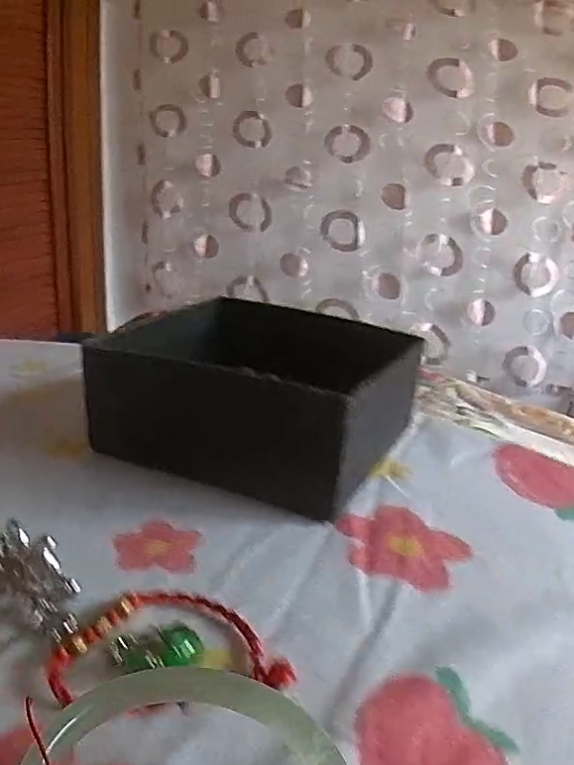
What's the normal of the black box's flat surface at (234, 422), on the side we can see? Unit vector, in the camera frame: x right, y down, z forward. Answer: x=-0.42, y=0.27, z=-0.87
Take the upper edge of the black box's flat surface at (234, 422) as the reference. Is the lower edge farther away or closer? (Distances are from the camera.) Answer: farther away
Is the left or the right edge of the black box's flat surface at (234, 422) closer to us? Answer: right
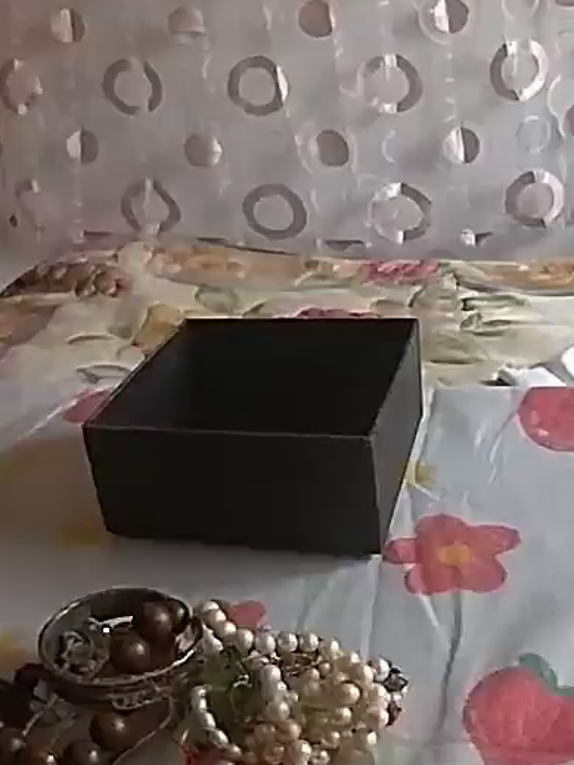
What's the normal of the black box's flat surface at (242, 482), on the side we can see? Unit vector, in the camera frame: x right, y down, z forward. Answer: x=-0.26, y=0.43, z=-0.87
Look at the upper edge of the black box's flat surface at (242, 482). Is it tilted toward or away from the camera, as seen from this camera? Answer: toward
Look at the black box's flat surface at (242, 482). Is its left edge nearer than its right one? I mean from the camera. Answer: nope
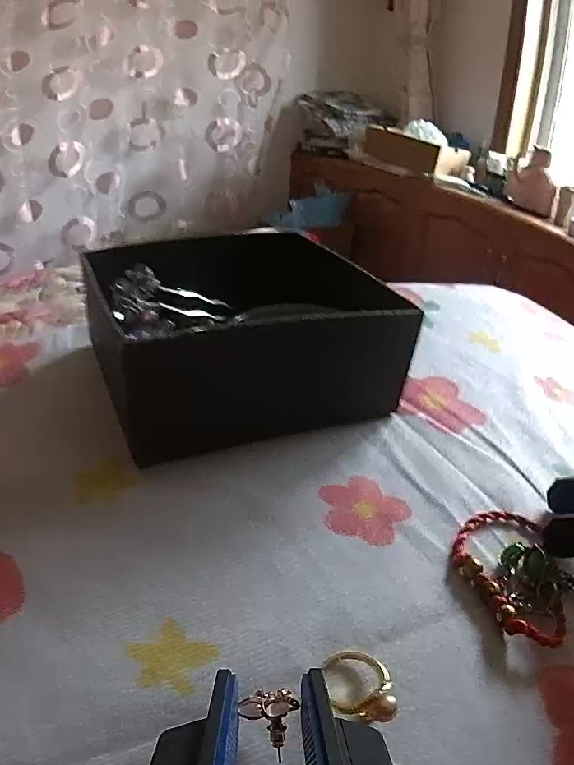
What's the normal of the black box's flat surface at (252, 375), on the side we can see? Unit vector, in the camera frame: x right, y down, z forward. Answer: x=0.43, y=0.51, z=-0.75
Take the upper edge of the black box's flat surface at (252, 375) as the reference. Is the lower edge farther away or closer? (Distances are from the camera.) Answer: farther away
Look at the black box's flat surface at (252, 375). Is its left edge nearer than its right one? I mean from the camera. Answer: yep
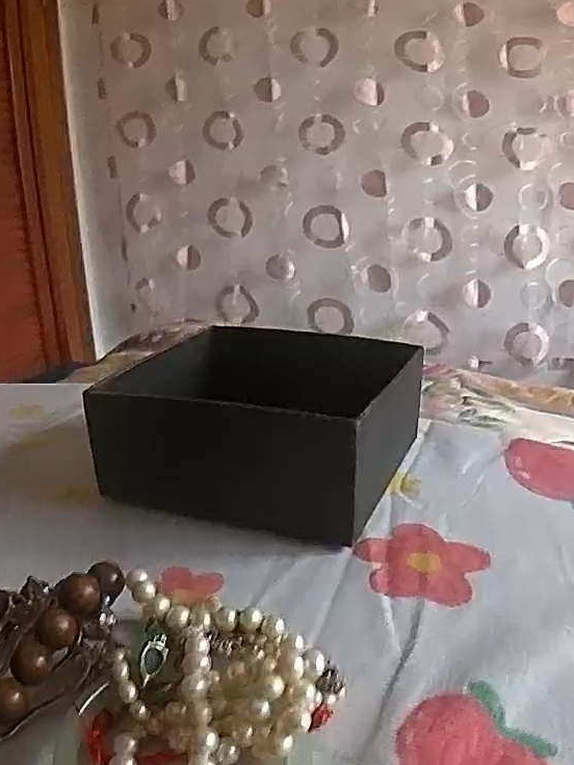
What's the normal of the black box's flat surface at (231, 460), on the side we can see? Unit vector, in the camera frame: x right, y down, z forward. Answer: x=-0.38, y=0.30, z=-0.88
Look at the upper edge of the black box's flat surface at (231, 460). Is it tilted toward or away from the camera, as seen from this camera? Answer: toward
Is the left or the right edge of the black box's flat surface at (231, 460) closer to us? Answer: right
